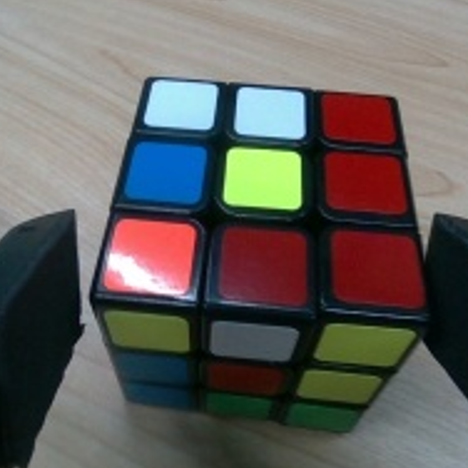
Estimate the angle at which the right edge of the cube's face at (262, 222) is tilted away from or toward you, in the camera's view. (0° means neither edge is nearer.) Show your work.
Normal (right, down, forward): [0.06, -0.55, -0.83]
Result: 7° away.
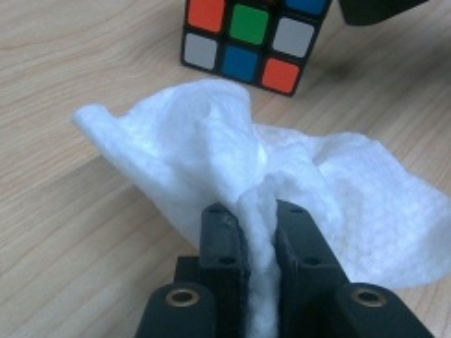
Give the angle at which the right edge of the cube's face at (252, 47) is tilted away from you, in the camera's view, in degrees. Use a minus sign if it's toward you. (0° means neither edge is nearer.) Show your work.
Normal (right, down, forward): [-0.29, 0.66, -0.69]
Result: -15
